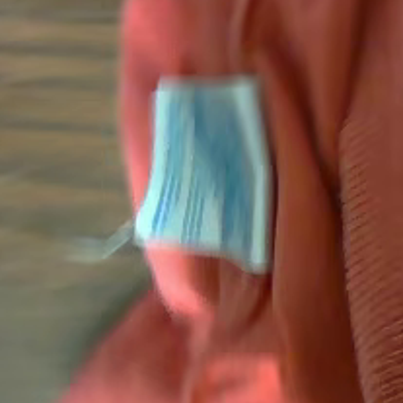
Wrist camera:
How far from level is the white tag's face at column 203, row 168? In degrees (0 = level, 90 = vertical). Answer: 21 deg.
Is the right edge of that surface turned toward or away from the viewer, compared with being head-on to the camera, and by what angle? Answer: Toward by 30 deg.
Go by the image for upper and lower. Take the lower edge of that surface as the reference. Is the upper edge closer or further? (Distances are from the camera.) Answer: Further.
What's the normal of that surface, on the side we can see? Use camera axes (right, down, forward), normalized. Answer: x=-0.51, y=-0.09, z=-0.86
